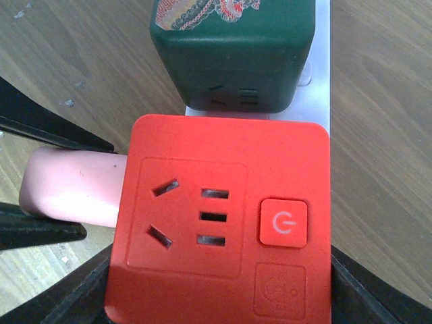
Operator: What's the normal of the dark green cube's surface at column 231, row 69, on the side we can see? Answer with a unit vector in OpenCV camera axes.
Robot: [-0.08, 0.96, -0.26]
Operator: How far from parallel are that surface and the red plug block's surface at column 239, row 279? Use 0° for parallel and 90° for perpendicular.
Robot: 89°
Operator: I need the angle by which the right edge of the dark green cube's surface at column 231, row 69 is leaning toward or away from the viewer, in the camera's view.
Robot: toward the viewer by 6°
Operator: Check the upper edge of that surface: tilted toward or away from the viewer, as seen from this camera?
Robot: toward the viewer
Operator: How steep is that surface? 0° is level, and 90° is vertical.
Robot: 88°
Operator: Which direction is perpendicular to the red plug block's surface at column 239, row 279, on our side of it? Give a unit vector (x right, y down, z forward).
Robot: [-0.10, -0.25, -0.96]
